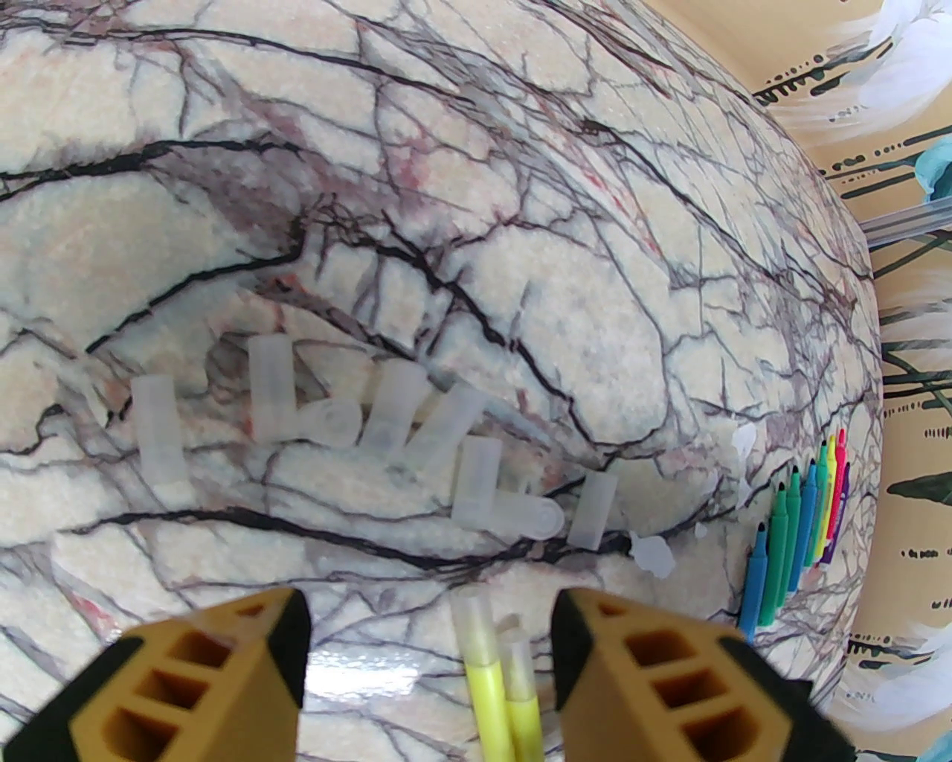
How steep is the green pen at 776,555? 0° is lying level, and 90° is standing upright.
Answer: 3 degrees
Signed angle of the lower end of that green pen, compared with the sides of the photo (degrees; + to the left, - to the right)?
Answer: 6
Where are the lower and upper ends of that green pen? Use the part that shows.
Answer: 766,626 and 780,483
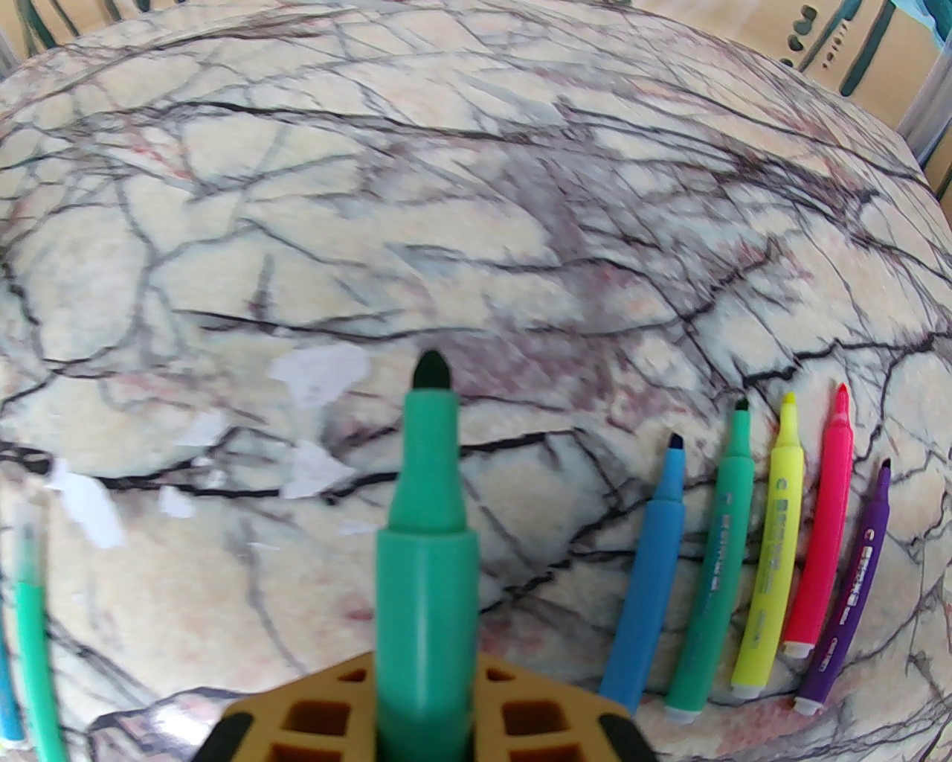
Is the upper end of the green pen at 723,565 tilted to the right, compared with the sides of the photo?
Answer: Yes
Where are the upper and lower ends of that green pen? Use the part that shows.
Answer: 741,399 and 680,723
